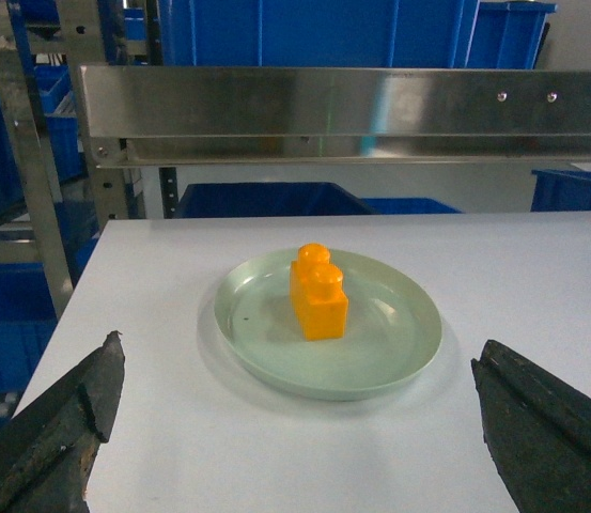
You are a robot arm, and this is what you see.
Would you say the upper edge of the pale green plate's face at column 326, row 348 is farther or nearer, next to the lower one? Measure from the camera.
Farther.
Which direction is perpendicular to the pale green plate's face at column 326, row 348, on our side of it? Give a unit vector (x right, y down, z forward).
(0.05, -0.84, -0.54)
